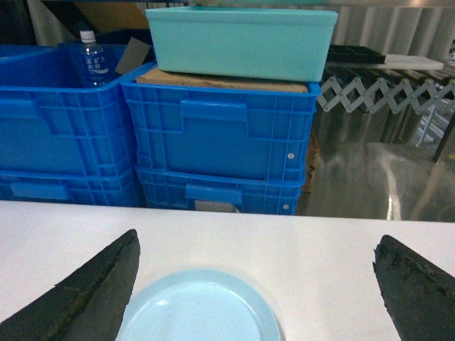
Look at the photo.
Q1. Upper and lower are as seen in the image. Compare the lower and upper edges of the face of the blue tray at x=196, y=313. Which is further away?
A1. the upper edge

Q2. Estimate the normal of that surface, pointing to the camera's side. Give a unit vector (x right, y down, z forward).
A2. (0.00, -0.85, -0.52)

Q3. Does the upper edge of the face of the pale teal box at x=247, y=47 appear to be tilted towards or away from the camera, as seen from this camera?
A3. towards

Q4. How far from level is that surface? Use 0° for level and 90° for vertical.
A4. 87°

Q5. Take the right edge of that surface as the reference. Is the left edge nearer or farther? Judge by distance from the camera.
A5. farther

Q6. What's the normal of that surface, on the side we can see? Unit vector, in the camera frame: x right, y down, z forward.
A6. (-0.24, 0.55, -0.80)

